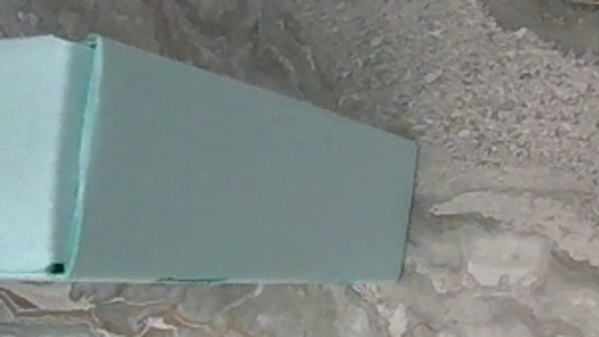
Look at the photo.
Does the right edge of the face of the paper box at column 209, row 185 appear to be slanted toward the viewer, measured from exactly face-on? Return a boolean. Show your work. Normal (right, down, forward): (0.75, 0.02, -0.66)
Result: false
